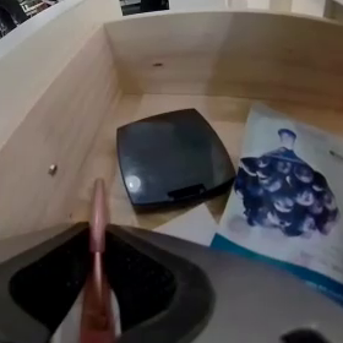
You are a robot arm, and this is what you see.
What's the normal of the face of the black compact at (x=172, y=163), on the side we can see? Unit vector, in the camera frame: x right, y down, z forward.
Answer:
(0.01, -0.46, -0.89)
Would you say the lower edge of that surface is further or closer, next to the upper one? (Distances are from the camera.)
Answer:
Closer
